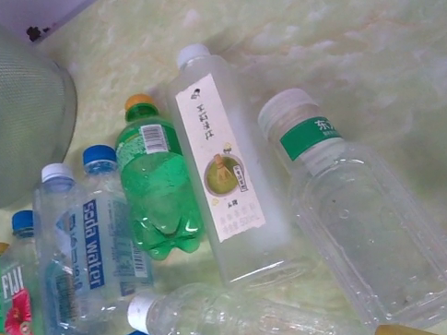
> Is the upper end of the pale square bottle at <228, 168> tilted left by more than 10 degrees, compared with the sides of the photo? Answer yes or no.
Yes.
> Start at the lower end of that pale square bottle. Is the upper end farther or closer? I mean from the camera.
Farther.
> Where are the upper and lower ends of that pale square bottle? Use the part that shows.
<188, 46> and <267, 285>
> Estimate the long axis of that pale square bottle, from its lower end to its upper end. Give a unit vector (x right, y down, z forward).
x=-0.28, y=-0.85, z=0.45
